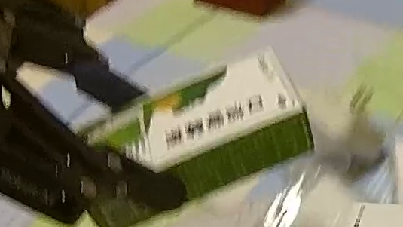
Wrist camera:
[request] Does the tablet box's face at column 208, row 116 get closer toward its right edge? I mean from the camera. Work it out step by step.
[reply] Normal (right, down, forward): x=-0.31, y=-0.71, z=-0.63
Result: Yep
